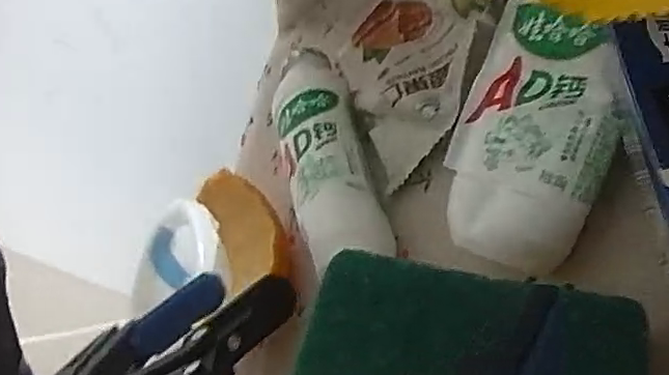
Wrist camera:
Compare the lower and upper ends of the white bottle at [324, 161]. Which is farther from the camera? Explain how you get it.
Ends: lower [353, 269]; upper [302, 50]
Axis, upper to lower (right, down, forward): x=0.20, y=0.74, z=-0.64
Result: Upper.
